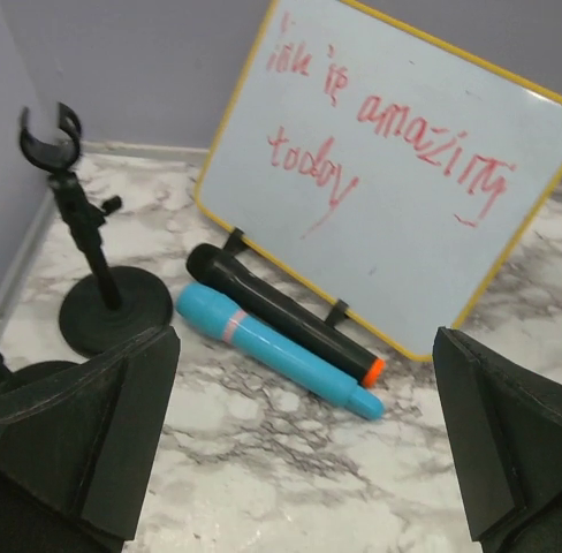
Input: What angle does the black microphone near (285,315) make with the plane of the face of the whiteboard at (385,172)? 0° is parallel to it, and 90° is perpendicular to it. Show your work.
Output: Ends: left (191,252); right (377,377)
Axis, right to left (right, down, forward): [-0.81, -0.53, 0.25]
Other normal: [-0.49, 0.11, -0.86]
Result: 7 degrees
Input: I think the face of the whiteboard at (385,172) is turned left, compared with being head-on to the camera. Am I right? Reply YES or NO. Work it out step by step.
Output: Normal (right, down, forward): [-0.49, 0.11, -0.86]
Result: YES
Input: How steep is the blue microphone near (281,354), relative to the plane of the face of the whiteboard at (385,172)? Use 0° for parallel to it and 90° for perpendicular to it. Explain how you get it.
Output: Ends: right (383,413); left (179,294)
Axis, left to right (right, down, forward): [0.85, 0.48, -0.20]
Other normal: [-0.49, 0.11, -0.86]
Result: 11 degrees
